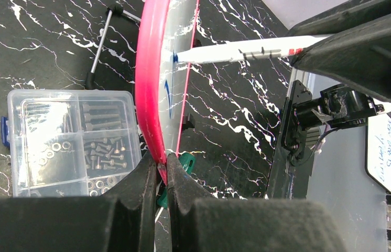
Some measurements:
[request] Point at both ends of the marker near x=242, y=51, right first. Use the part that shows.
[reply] x=332, y=41 and x=169, y=59
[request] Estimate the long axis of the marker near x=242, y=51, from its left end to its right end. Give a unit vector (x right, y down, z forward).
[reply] (0.97, -0.14, 0.21)
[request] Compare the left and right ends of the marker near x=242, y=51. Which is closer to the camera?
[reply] left
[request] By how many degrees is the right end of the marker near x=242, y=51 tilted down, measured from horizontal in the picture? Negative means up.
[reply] -6
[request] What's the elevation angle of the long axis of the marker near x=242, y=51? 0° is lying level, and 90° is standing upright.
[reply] 26 degrees
